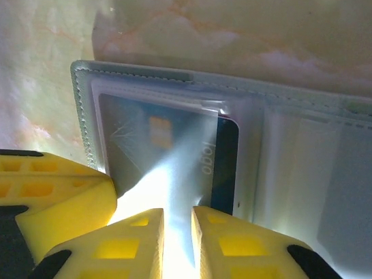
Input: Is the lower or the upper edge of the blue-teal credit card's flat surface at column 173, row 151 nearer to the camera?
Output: the upper edge
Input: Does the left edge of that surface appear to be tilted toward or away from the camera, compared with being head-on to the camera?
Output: away from the camera
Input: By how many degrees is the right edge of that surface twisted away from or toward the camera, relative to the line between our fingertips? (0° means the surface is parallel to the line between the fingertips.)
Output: 33° toward the camera
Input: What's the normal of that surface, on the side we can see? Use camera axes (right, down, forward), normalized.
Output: x=-0.51, y=0.40, z=-0.76
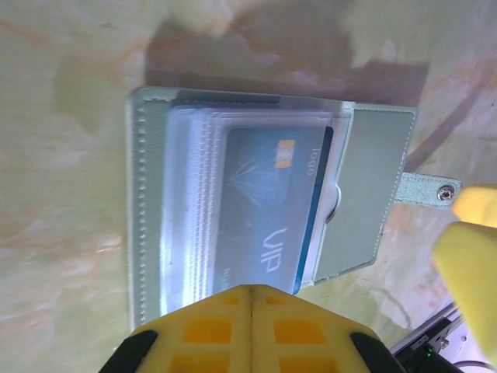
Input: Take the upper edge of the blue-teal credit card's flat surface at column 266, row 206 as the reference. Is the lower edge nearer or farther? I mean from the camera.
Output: farther
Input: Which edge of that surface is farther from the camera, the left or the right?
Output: the right edge
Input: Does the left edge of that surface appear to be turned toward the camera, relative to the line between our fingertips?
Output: yes
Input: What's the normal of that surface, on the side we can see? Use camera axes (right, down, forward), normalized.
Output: x=0.59, y=0.33, z=-0.73
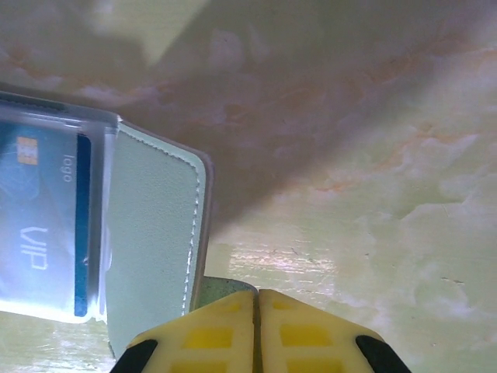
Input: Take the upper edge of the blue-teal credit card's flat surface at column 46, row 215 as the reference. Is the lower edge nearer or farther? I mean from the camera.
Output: farther
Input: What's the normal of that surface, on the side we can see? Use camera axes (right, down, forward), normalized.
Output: x=-0.03, y=0.26, z=-0.96
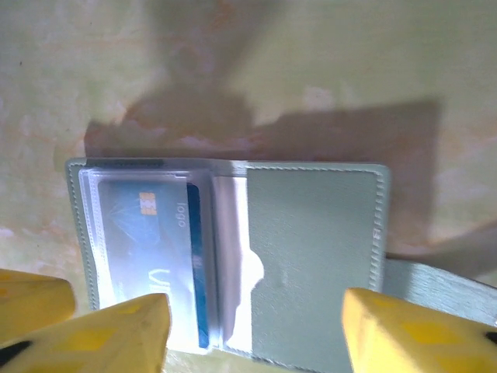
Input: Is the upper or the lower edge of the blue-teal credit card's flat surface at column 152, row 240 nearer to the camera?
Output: the upper edge
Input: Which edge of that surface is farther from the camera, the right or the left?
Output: the left edge
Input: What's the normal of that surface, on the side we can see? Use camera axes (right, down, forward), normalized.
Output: x=-0.26, y=0.21, z=-0.94
